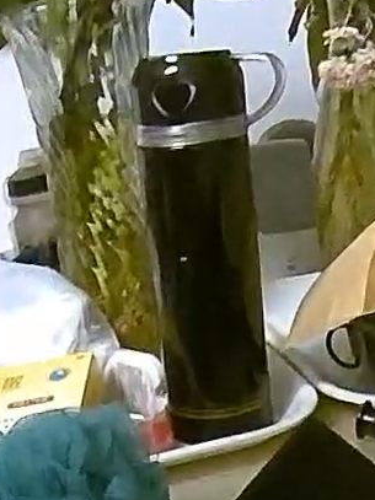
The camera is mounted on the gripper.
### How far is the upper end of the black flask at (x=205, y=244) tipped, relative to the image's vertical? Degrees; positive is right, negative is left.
-5

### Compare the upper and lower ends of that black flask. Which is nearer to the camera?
The upper end.

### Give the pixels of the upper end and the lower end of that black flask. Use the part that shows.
(x=188, y=51) and (x=224, y=439)

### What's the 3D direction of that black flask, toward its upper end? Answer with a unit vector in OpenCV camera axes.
(-0.11, -0.97, -0.24)

